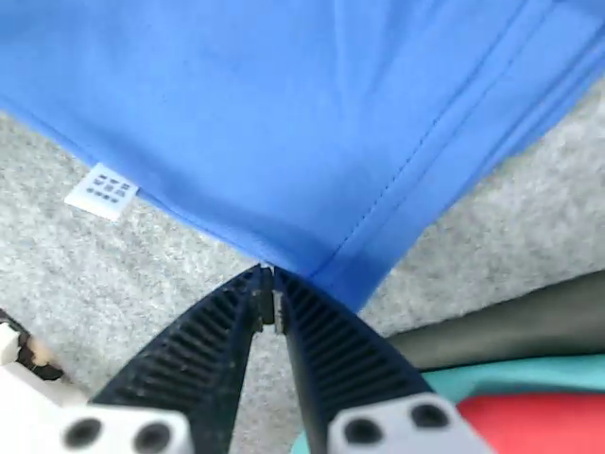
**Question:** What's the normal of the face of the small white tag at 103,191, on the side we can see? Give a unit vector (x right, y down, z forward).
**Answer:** (0.52, -0.57, -0.64)

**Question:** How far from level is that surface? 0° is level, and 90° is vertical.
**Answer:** 83°

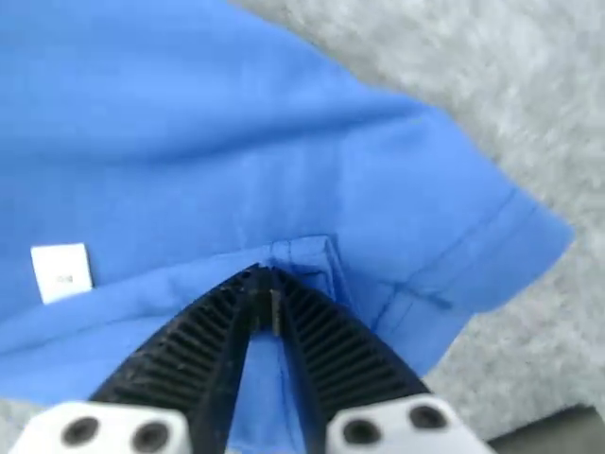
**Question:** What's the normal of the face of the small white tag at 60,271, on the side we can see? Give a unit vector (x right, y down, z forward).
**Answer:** (0.03, 0.35, -0.94)

